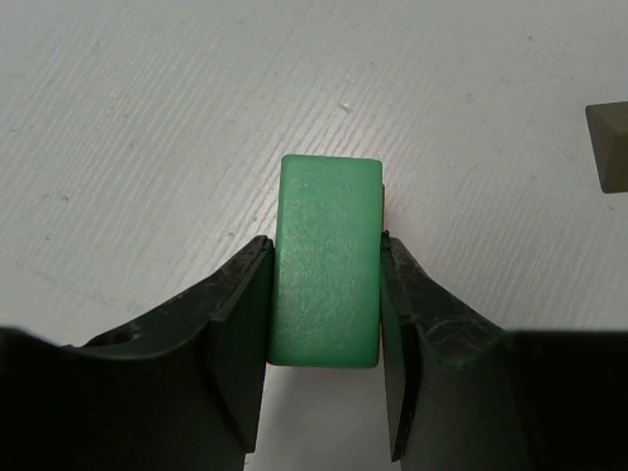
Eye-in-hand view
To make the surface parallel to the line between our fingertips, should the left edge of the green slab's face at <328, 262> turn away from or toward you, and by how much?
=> turn it away from me by 3°
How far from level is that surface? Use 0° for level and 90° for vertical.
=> 3°
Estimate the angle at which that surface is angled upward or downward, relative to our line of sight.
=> upward by 6°
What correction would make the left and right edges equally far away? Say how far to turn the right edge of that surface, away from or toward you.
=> 0°
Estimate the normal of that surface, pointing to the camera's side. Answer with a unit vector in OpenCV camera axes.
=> x=-0.02, y=-0.16, z=-0.99
